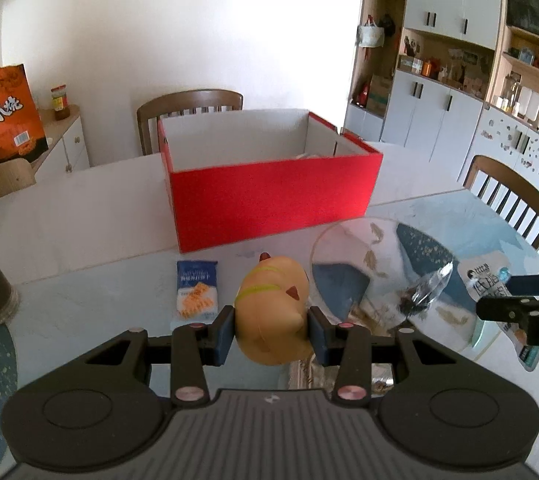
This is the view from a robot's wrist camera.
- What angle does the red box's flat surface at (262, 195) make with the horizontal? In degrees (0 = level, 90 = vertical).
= 87 deg
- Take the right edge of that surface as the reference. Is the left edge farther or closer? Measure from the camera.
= closer
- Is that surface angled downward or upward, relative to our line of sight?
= down
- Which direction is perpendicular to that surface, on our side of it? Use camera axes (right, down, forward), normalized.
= (0.38, 0.65, -0.65)
